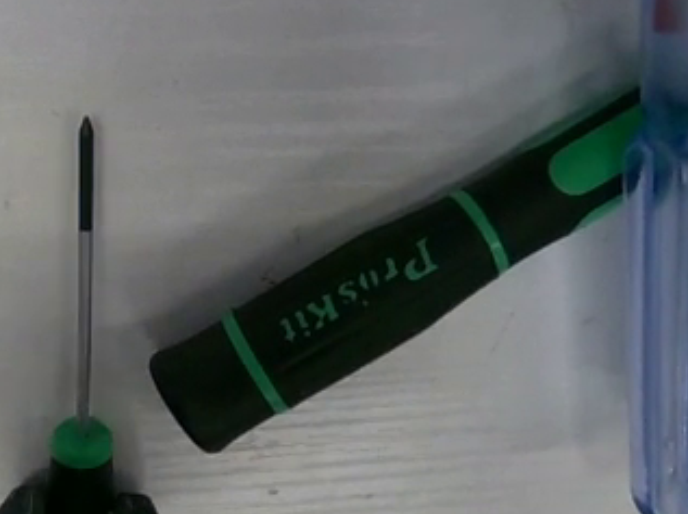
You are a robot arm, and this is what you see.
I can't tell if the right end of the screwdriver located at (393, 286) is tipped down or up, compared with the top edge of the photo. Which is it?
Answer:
up
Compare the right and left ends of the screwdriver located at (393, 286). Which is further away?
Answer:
right
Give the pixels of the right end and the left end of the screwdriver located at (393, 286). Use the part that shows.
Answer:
(656, 123) and (176, 420)
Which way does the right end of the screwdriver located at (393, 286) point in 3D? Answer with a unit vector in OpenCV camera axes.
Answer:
(0.84, -0.53, 0.15)
